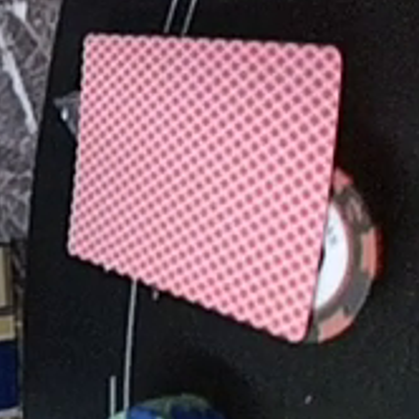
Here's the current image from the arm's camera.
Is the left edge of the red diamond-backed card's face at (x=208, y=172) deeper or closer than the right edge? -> deeper
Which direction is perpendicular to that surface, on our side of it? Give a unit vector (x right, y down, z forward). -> [-0.65, 0.02, -0.76]
